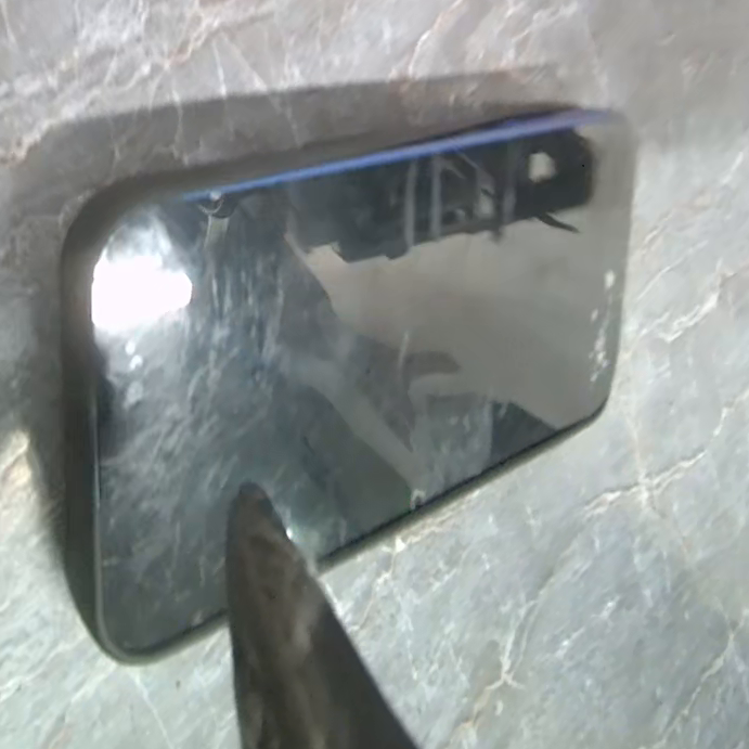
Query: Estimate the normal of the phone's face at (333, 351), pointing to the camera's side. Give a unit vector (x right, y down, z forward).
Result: [0.73, 0.34, -0.60]
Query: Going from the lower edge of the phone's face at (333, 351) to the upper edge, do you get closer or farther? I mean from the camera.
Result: closer
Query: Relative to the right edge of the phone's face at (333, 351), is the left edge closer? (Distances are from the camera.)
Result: yes
